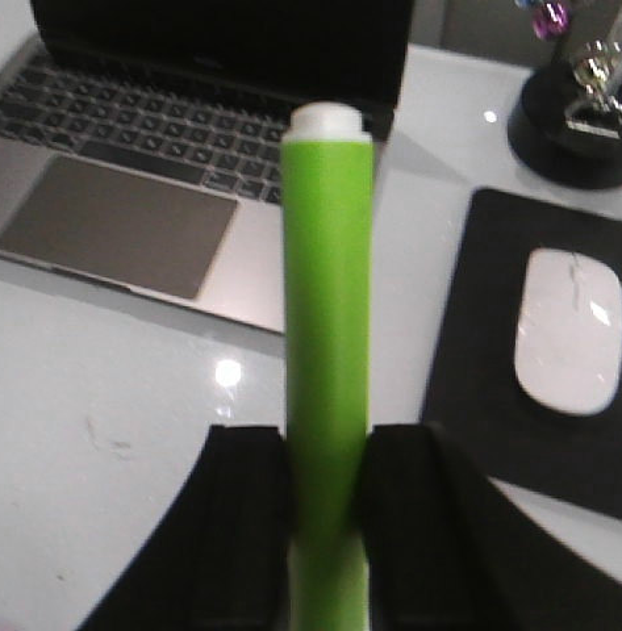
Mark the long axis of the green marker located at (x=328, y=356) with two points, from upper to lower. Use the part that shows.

(x=327, y=102) and (x=330, y=630)

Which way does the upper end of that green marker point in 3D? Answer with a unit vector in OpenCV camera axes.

[-0.01, -0.97, -0.26]

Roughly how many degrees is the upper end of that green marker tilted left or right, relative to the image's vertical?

0 deg

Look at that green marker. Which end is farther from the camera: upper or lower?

Lower

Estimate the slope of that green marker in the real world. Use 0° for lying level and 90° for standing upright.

46 deg

